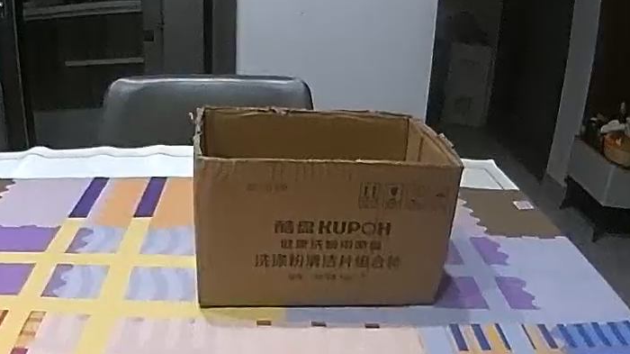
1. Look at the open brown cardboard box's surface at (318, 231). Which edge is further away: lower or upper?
the lower edge
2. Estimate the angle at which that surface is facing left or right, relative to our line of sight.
right by 9 deg
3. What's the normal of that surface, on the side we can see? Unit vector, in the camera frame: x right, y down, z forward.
x=0.13, y=0.41, z=-0.90
